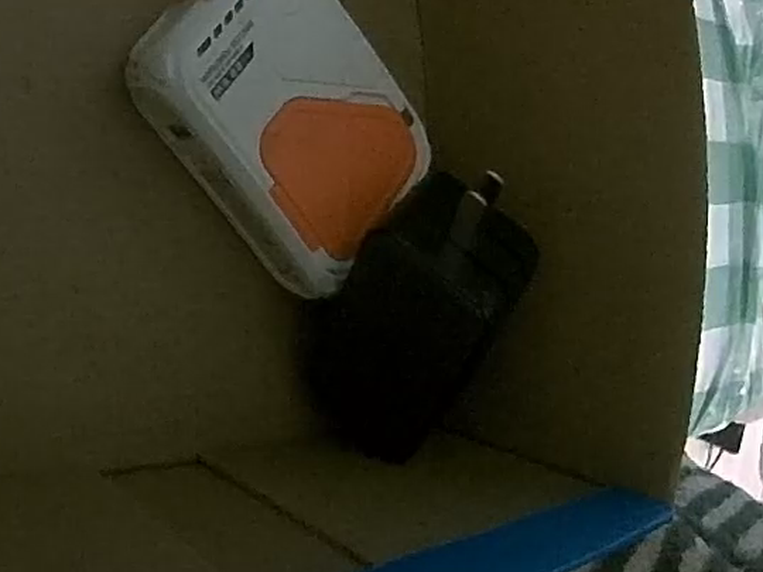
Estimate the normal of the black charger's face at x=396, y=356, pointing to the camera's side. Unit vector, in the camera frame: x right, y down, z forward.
[-0.40, 0.35, -0.85]
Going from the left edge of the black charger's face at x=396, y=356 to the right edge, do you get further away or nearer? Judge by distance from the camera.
nearer
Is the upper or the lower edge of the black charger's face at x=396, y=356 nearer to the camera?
the upper edge
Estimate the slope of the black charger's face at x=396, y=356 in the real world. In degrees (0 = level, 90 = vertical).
66 deg
